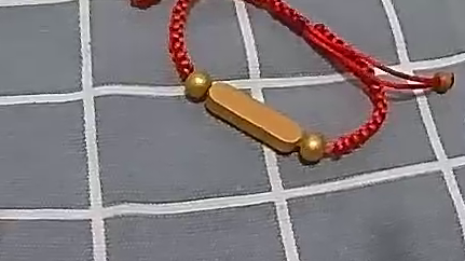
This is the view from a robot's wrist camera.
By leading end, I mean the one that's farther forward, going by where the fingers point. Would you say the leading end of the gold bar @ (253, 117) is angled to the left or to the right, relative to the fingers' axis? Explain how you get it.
Ends: left (207, 90); right (299, 143)
Axis, right to left (right, down, forward): [-0.85, -0.51, 0.15]
Fingers: [-0.06, -0.57, 0.82]
Result: left

